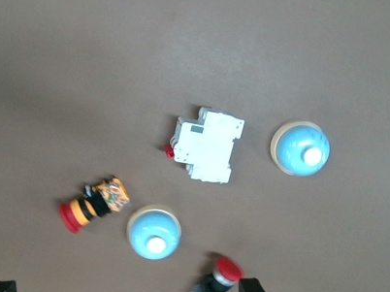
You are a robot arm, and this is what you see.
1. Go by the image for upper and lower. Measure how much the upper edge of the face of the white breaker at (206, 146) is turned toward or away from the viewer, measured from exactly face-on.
15 degrees toward
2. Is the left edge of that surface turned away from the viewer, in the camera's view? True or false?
false
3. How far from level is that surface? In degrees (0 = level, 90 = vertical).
0 degrees
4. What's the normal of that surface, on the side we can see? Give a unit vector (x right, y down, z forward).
(0.17, 0.25, -0.95)
